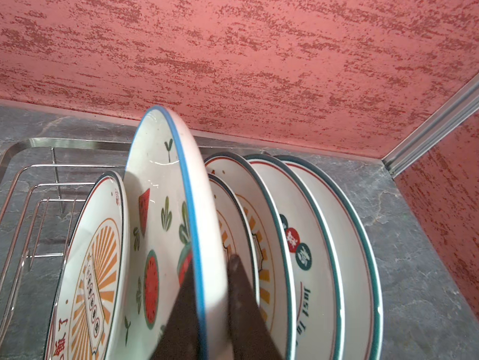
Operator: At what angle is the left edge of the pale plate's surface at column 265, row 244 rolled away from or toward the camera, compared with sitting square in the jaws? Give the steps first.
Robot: Normal (right, down, forward): (-0.85, -0.09, -0.52)
Line between the fingertips: (0.99, -0.02, 0.12)
Result: 65° away
